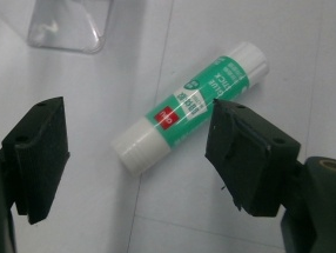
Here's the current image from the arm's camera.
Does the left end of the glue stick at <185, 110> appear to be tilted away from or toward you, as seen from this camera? Toward
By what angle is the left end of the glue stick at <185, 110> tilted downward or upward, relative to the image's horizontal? 40 deg down
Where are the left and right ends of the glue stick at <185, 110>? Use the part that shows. <123, 162> and <259, 49>
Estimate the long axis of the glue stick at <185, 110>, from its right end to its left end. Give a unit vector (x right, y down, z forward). (-0.76, 0.64, -0.12)
